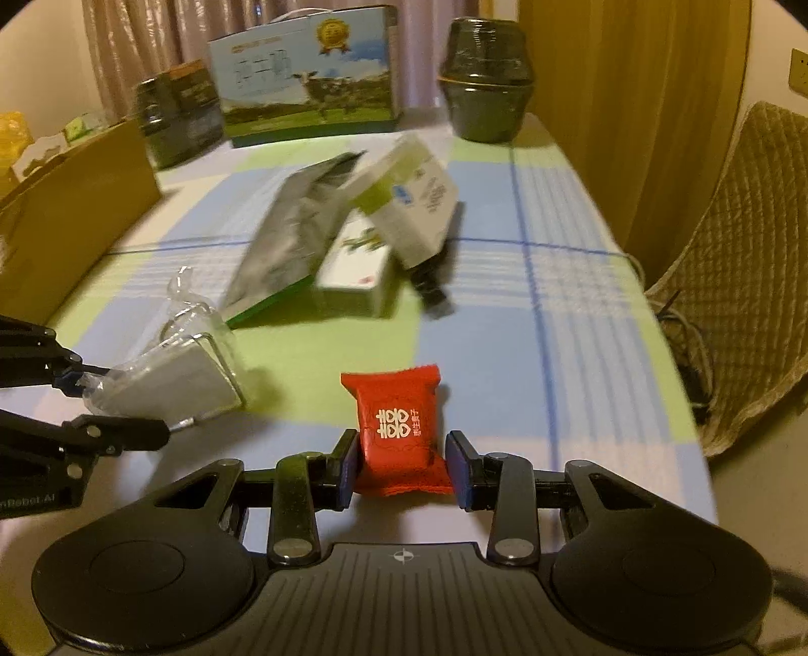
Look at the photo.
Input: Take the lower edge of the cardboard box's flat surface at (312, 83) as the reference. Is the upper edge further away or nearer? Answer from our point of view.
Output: nearer
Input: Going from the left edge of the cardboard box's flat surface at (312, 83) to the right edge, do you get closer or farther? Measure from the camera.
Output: closer
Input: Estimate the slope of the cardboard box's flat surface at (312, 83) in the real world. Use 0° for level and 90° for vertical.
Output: 90 deg
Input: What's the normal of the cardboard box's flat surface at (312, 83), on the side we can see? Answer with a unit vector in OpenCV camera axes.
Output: (-0.12, 0.73, -0.68)
